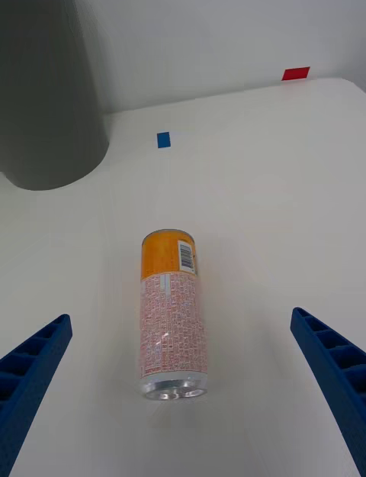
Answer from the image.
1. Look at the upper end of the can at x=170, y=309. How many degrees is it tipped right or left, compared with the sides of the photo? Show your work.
Ends: upper x=168, y=229; lower x=173, y=399
Result: Left by 2 degrees
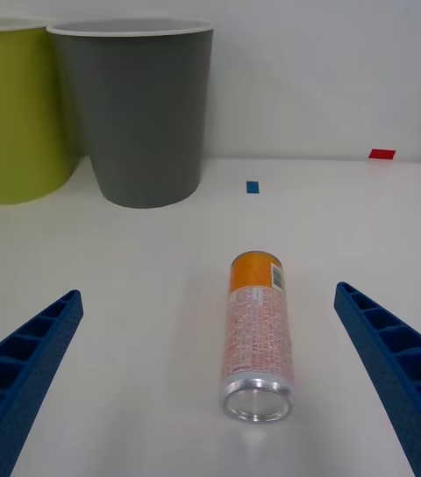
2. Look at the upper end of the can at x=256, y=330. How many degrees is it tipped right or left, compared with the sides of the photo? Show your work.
Ends: upper x=254, y=251; lower x=259, y=421
Result: Left by 2 degrees
